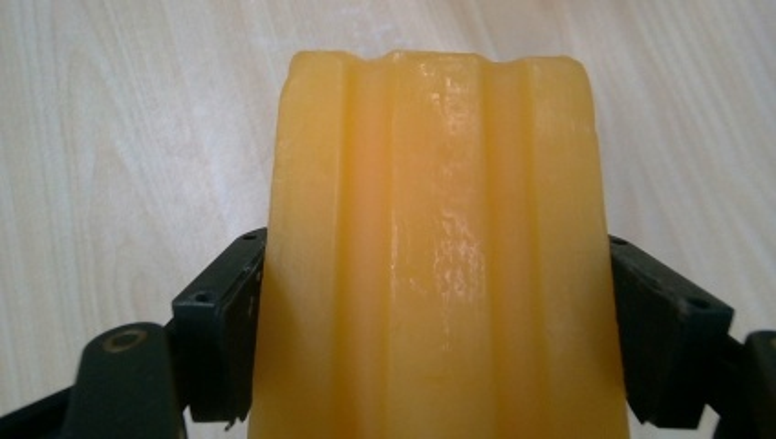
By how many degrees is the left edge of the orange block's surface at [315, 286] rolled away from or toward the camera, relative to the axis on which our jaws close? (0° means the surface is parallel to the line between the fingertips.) 0°
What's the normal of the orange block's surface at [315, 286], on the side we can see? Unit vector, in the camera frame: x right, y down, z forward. (0.02, -0.20, -0.98)
